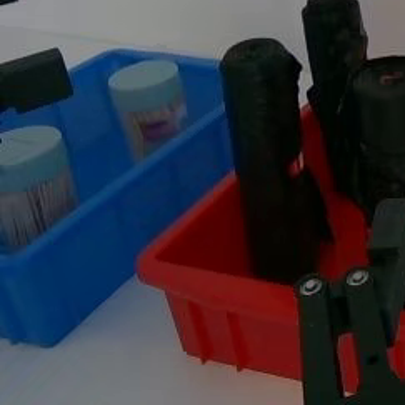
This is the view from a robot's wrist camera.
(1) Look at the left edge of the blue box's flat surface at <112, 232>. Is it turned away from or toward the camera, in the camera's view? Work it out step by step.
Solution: Normal (right, down, forward): (0.79, 0.26, -0.55)
Result: Toward the camera.
